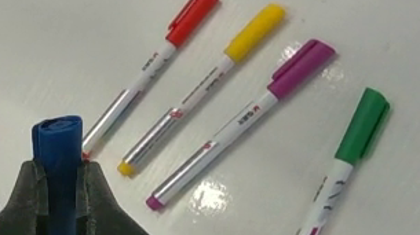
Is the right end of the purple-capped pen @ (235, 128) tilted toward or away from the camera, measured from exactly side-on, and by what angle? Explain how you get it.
Ends: right (326, 43); left (150, 207)
Axis, left to right (right, down, forward): (0.71, -0.70, -0.04)
Result: 1 deg toward.

